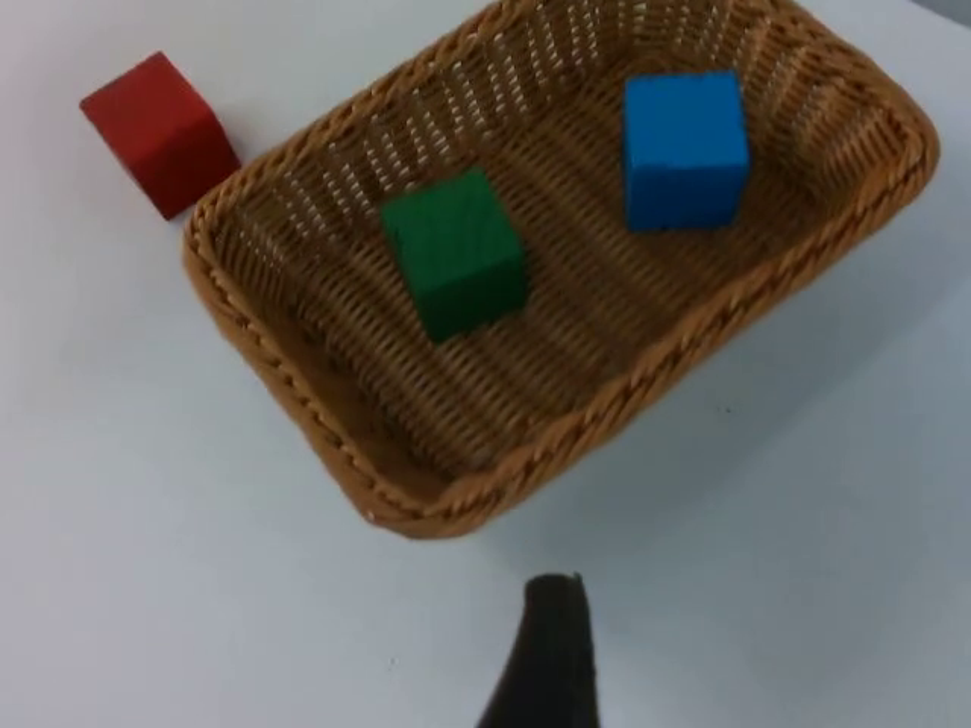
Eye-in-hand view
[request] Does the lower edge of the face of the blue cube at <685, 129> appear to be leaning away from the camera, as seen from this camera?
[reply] No
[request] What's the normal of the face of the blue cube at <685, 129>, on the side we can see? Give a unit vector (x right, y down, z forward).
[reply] [-0.08, -0.39, -0.92]
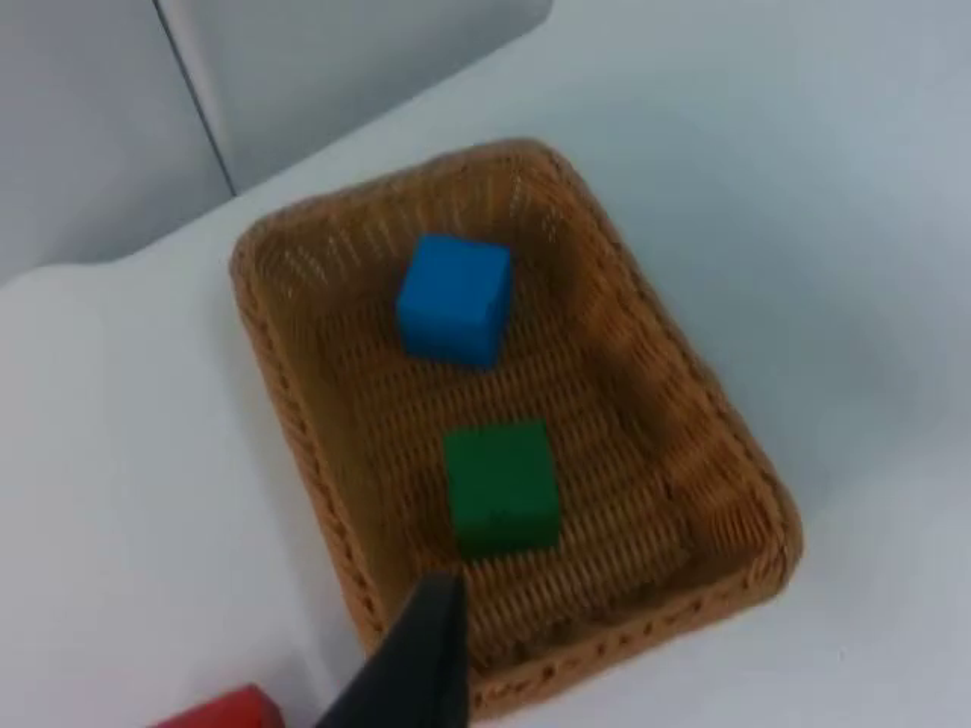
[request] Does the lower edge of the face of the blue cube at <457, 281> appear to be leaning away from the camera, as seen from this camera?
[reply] No
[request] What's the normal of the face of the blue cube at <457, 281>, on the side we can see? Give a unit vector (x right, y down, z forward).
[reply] [-0.04, -0.51, -0.86]
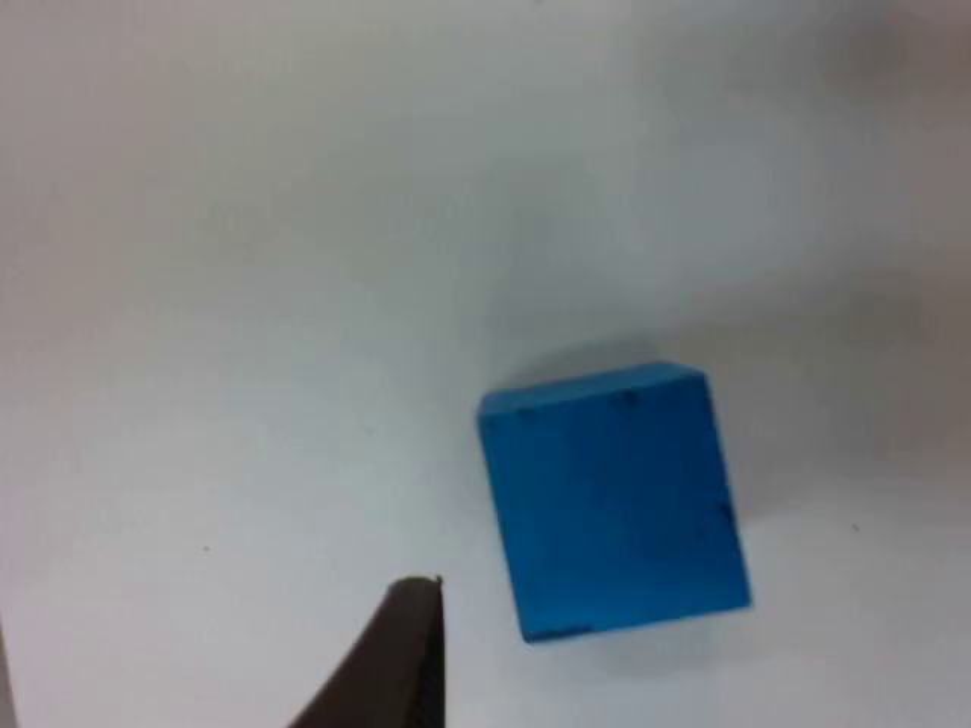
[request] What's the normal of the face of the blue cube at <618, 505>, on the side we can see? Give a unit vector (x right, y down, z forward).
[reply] [-0.03, 0.02, -1.00]
